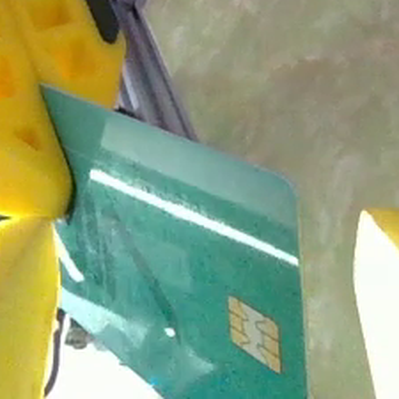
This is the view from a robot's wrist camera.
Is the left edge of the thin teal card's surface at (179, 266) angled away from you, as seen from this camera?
Yes.
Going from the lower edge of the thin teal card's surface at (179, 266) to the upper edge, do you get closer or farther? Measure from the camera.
Closer.
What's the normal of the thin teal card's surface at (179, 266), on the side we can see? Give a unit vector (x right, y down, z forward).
[-0.76, 0.33, -0.56]
